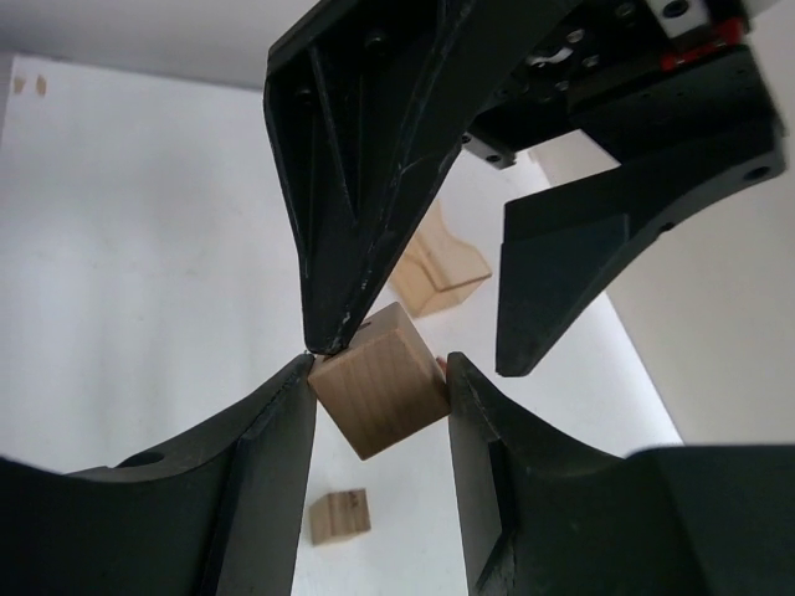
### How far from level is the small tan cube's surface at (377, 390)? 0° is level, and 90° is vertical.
51°

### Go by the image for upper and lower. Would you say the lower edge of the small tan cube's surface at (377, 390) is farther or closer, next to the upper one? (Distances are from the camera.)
farther

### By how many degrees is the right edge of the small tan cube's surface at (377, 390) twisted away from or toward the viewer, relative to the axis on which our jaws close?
1° toward

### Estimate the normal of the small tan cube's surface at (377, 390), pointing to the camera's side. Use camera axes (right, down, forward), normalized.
[-0.02, 0.23, -0.97]

